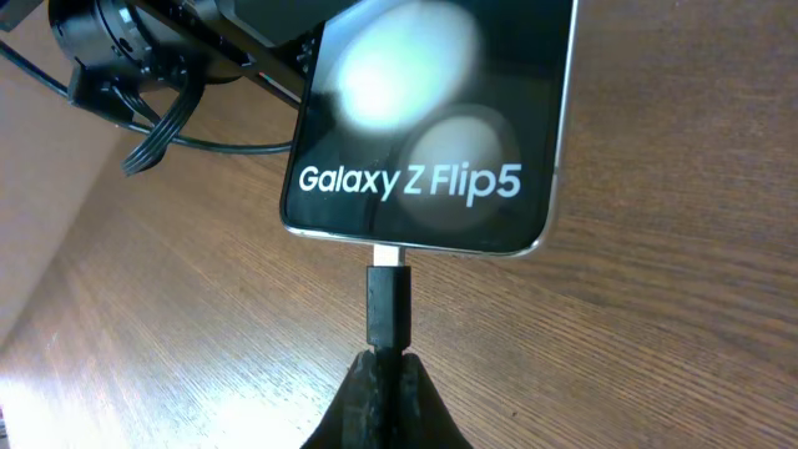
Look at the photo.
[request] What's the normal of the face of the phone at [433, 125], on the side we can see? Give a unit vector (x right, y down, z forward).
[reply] x=-0.44, y=-0.19, z=-0.88
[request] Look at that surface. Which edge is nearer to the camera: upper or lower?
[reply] Lower.
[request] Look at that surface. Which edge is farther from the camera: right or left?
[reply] Left.
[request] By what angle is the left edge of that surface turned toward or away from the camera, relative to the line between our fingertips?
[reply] Away by 26°.
